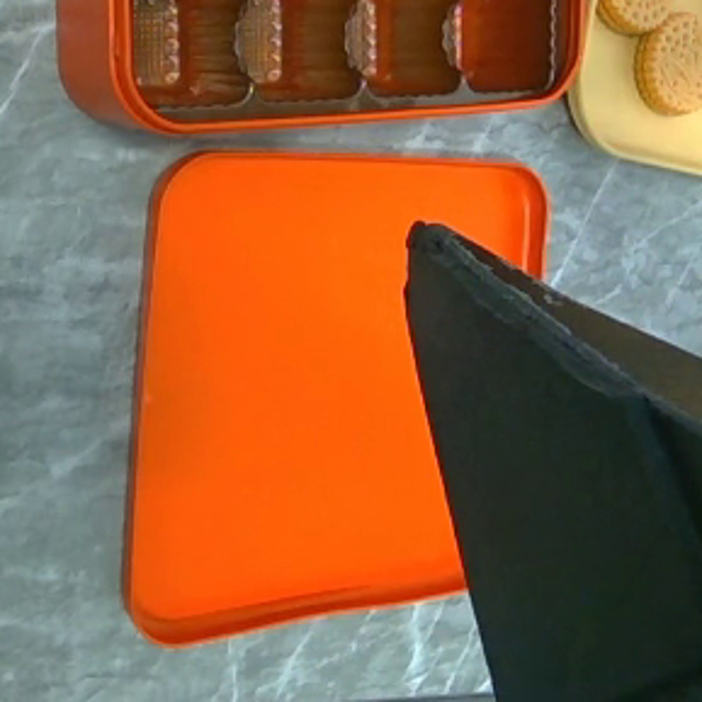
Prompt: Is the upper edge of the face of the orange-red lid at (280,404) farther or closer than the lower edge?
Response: Closer

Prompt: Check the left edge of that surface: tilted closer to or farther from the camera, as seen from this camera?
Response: Closer

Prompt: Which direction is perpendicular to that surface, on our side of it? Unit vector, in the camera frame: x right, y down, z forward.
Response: x=0.56, y=0.26, z=-0.79

